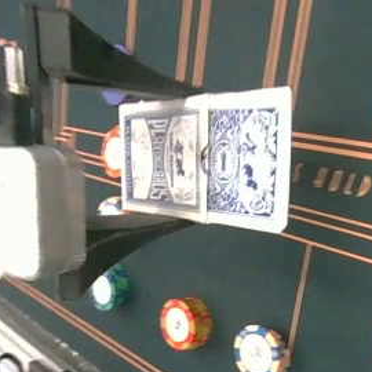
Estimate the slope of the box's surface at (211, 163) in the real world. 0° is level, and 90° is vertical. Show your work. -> Normal (right, down, forward): x=-0.77, y=0.03, z=-0.64
Up: x=-0.77, y=-0.02, z=-0.64
Result: 3°
